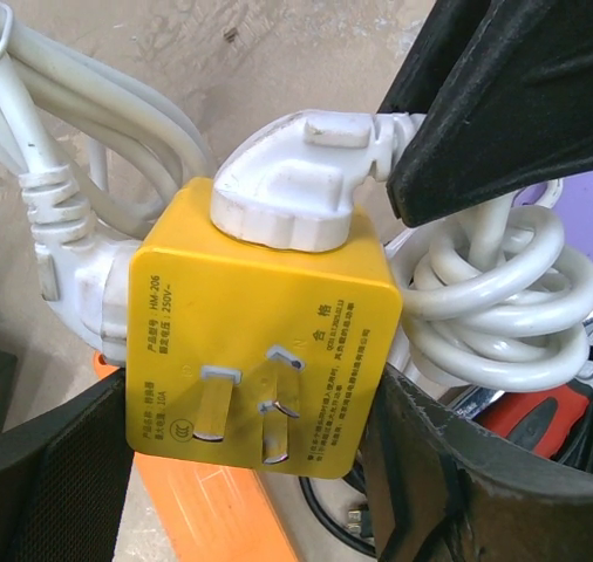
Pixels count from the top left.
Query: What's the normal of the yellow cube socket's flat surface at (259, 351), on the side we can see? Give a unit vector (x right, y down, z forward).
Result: x=0.02, y=0.44, z=-0.90
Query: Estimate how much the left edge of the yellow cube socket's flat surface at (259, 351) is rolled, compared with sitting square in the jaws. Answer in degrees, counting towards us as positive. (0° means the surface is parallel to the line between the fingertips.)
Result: -1
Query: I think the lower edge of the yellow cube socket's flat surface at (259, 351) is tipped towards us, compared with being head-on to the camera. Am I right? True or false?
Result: False
